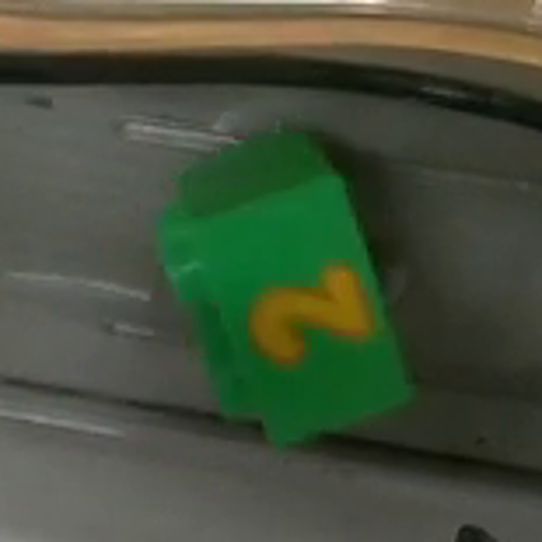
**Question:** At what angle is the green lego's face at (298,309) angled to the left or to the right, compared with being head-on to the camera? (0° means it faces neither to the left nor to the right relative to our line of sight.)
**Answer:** to the right by 4 degrees

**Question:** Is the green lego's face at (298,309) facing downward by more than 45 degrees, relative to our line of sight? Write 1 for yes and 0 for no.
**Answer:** 0

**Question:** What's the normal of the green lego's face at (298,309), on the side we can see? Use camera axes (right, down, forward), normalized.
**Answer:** (0.05, 0.32, -0.95)

